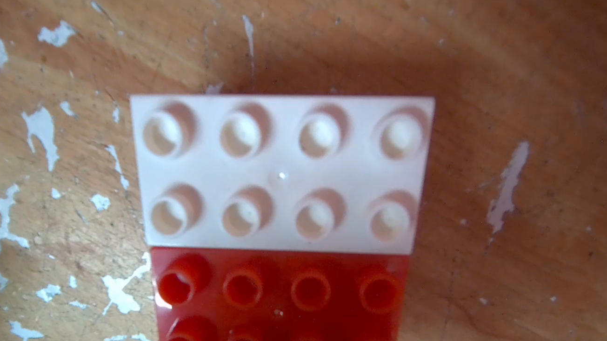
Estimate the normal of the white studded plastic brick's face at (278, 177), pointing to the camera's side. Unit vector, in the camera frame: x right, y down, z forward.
(0.03, 0.07, -1.00)
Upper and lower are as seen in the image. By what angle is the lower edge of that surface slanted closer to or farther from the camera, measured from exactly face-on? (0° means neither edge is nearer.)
5 degrees farther
